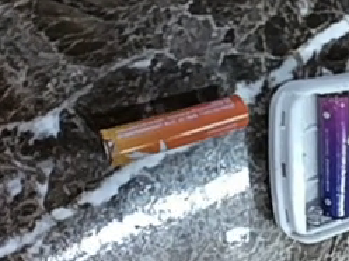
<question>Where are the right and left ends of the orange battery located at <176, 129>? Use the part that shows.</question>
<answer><249, 109> and <103, 148></answer>
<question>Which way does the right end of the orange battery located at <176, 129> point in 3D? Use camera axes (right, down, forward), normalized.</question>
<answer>(0.93, -0.25, 0.26)</answer>
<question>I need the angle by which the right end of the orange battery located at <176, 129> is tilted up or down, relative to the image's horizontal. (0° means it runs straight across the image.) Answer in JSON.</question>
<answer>{"direction": "up", "degrees": 15}</answer>
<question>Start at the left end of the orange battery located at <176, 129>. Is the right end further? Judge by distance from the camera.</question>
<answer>Yes.</answer>
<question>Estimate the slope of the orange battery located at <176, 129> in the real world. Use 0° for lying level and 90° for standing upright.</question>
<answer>2 deg.</answer>
